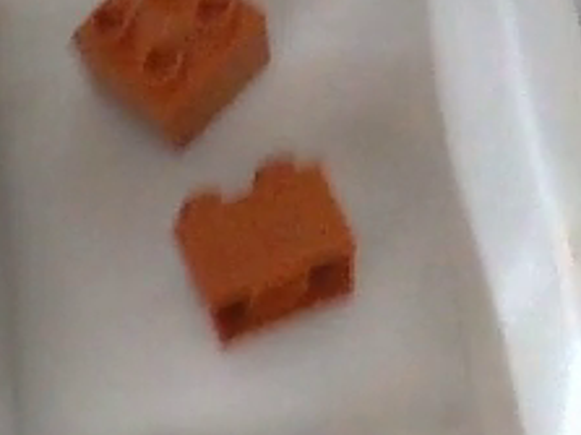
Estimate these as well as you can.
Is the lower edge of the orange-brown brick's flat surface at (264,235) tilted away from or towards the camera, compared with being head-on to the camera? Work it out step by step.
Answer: Normal (right, down, forward): x=-0.05, y=-0.34, z=-0.94
Result: Towards the camera.
